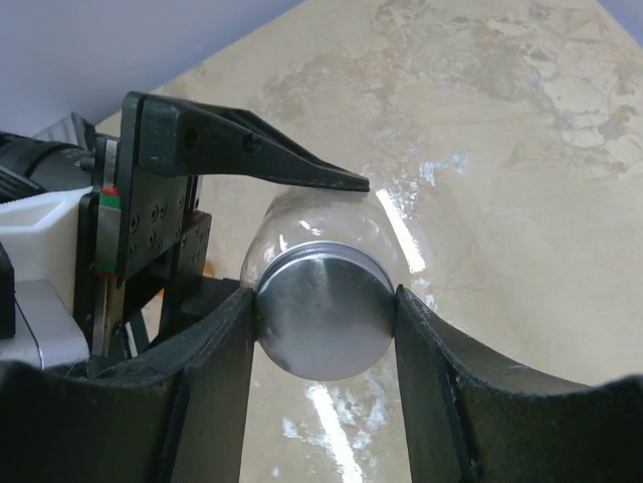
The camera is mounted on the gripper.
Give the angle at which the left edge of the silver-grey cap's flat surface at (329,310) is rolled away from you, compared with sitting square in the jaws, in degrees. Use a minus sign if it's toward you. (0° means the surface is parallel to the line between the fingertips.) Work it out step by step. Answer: Normal (right, down, forward): [-0.03, 0.33, -0.94]
Line between the fingertips: [1.00, 0.00, -0.02]
Result: 0
